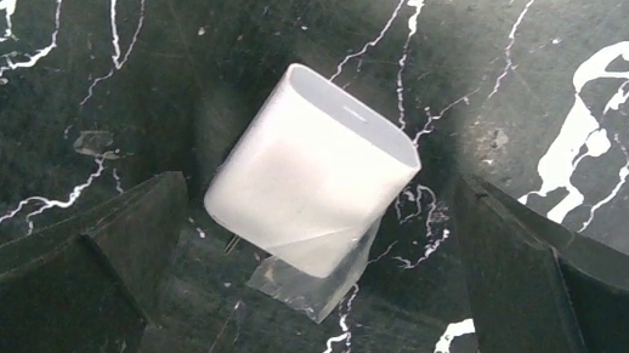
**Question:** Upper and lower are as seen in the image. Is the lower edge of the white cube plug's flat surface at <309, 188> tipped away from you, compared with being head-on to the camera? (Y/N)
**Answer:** Y

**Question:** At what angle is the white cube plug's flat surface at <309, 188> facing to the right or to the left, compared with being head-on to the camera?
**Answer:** to the left by 8 degrees

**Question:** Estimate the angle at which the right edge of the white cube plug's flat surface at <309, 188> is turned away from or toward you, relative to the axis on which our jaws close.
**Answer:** toward me by 5 degrees

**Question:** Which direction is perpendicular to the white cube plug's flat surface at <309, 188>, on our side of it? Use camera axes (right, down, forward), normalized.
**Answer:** (-0.12, 0.39, -0.91)

